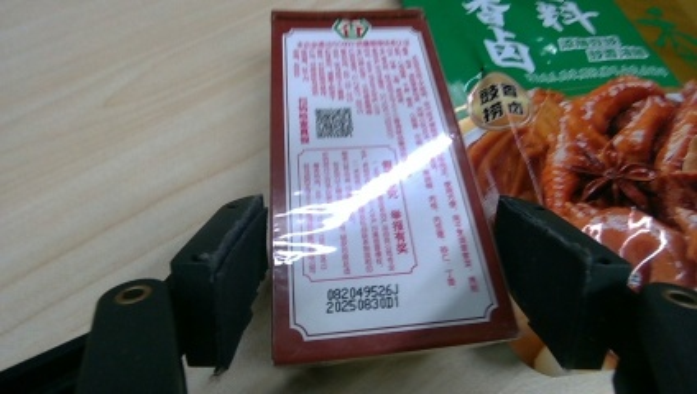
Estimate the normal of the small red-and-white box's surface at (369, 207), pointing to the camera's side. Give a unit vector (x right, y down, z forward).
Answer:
x=0.05, y=-0.45, z=-0.89
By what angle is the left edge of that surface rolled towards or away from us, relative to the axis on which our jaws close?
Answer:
towards by 3°
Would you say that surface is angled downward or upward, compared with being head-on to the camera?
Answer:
up
